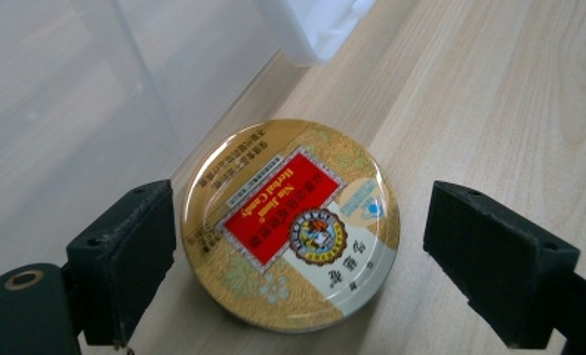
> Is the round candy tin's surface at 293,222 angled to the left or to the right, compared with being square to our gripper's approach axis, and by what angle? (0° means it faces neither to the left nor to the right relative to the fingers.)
Right by 1°.
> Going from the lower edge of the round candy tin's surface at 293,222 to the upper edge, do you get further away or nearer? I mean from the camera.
Further away.
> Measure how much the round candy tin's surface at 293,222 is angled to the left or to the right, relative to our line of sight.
Right by 4°.
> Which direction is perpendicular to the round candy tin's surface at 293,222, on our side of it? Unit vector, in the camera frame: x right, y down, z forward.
[0.07, -0.41, -0.91]
